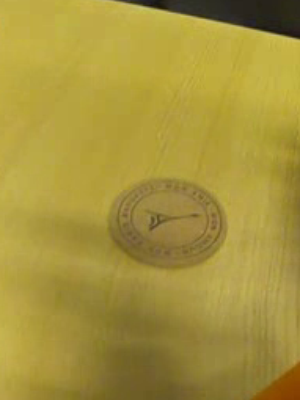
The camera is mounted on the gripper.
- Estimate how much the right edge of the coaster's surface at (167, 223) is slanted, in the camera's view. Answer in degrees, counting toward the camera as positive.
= -2
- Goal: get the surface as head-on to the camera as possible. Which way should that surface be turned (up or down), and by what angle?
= Turn it 37 degrees down.
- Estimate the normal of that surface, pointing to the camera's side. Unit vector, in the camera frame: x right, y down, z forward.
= x=0.01, y=-0.64, z=-0.77
